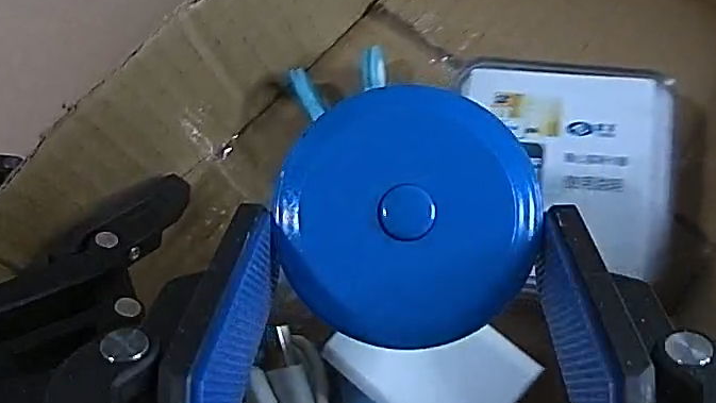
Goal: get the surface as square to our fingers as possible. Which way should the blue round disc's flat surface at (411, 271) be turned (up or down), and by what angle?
Turn it down by 30 degrees
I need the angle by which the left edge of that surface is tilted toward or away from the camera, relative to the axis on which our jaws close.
Away from the camera by 4 degrees
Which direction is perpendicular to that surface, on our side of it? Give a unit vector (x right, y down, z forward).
[-0.14, -0.03, -0.99]
